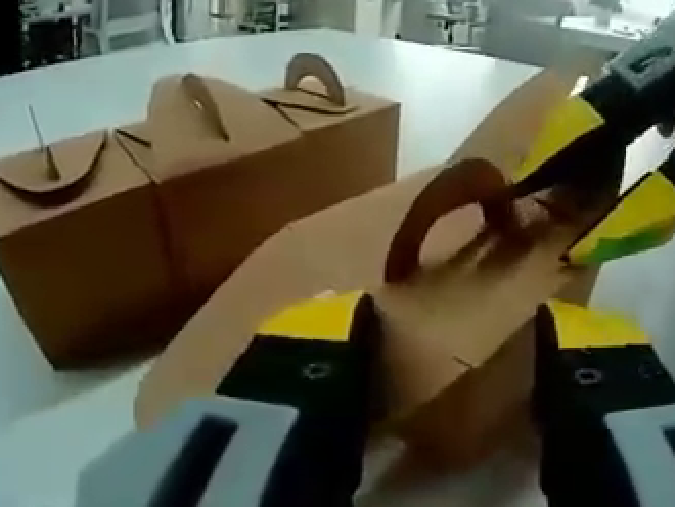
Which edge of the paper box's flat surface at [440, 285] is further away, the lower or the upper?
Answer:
upper
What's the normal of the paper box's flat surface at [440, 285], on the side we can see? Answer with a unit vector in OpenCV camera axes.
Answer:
[-0.07, -0.76, -0.64]
